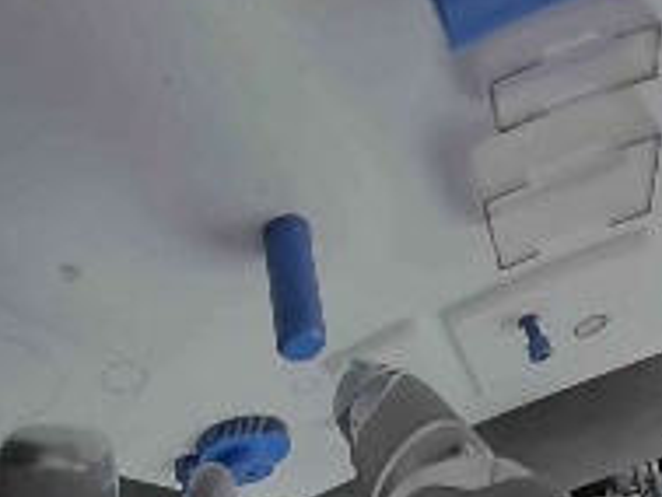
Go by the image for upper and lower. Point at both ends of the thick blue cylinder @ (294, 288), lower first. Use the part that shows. (303, 360) and (285, 216)
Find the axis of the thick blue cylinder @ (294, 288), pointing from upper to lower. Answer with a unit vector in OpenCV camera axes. [0.15, 0.76, -0.63]
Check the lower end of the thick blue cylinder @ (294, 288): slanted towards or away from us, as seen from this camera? towards
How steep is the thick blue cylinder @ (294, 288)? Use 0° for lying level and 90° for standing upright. 88°
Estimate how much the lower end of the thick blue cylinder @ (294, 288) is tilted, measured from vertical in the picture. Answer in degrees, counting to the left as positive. -7
